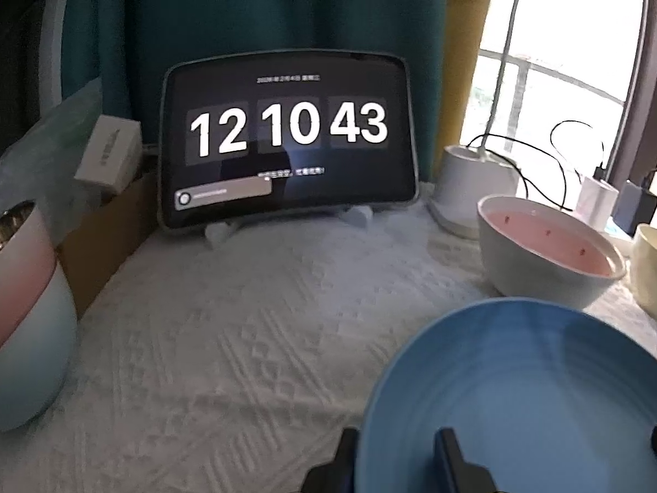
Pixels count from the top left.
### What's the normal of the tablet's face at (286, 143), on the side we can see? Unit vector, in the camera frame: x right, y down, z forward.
x=0.19, y=-0.02, z=-0.98

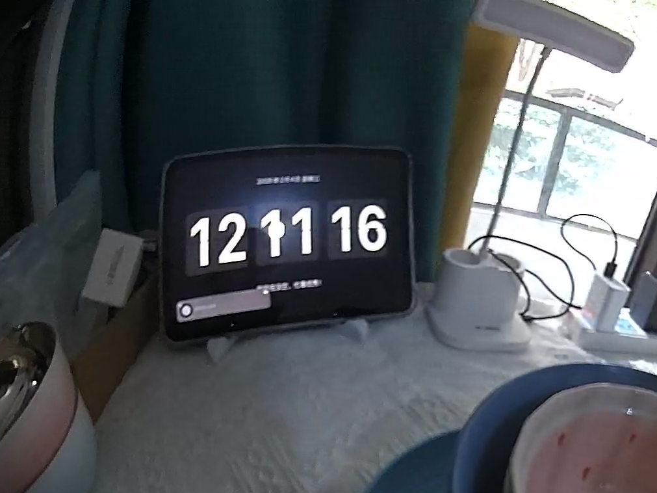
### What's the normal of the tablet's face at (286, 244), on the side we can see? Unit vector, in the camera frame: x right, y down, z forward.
x=0.17, y=-0.16, z=-0.97

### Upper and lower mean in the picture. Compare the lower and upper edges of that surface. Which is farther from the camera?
upper

